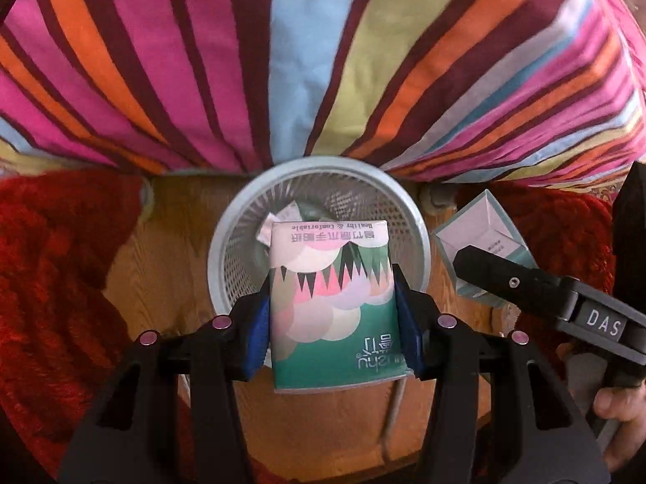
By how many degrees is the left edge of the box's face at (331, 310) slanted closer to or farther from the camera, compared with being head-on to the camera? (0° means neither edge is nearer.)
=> 5 degrees closer to the camera
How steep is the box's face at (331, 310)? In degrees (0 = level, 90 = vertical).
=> 29 degrees
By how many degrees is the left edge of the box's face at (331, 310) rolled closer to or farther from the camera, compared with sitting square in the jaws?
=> 5 degrees closer to the camera
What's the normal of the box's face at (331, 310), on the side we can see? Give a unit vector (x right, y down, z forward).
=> (0.06, -0.35, -0.93)
